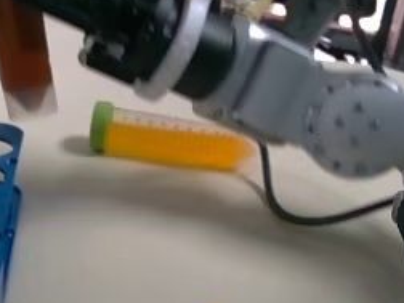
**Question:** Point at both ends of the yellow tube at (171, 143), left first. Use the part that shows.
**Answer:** (90, 128) and (253, 157)

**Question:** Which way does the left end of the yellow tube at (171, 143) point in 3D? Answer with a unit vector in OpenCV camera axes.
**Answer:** (-0.98, -0.18, -0.10)

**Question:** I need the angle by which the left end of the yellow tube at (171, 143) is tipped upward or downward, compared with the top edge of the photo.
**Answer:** 10 deg up

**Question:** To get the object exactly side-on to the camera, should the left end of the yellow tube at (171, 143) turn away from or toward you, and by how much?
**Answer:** turn it 3 deg away from me

